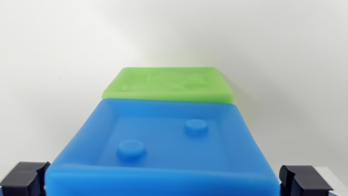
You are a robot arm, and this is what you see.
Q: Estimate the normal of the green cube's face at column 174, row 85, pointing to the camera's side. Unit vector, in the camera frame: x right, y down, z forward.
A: (0.02, -0.95, -0.32)
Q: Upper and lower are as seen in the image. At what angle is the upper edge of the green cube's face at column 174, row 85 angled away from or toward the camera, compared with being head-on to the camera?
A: 74 deg away
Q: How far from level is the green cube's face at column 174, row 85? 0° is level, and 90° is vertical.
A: 88 deg
